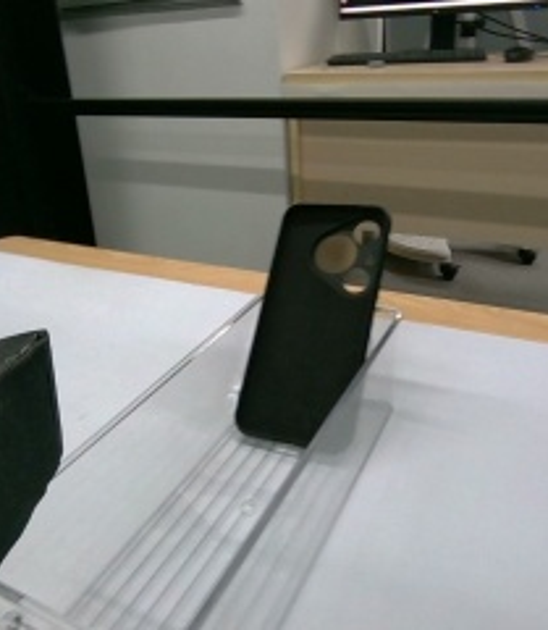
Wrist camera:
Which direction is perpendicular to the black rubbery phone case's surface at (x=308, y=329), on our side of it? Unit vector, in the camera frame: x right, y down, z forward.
[-0.30, -0.35, -0.89]
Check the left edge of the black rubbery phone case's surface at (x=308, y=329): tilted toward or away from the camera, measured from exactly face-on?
away
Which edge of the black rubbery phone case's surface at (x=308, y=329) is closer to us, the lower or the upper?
lower
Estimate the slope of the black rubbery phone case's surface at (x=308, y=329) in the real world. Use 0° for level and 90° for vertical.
44 degrees
